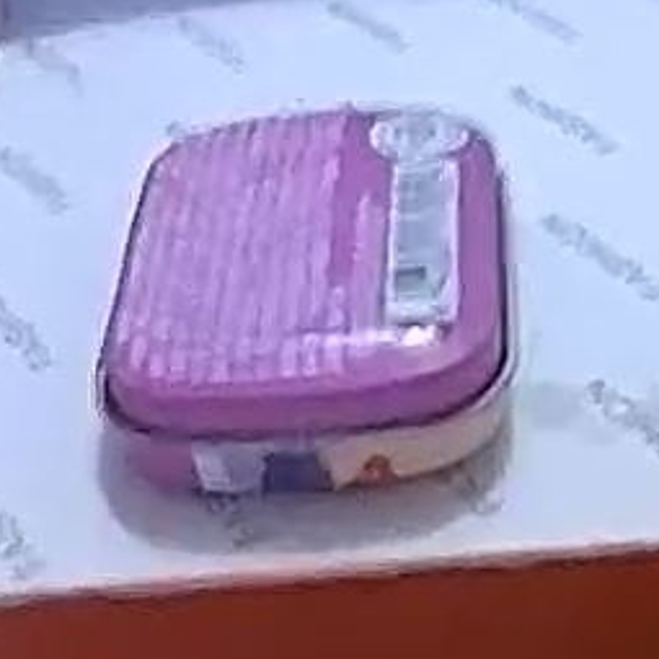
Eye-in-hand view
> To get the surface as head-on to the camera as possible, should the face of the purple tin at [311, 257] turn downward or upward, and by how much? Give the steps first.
Normal (right, down, forward): [-0.12, -0.75, -0.65]
Result: Turn it down by 52°.
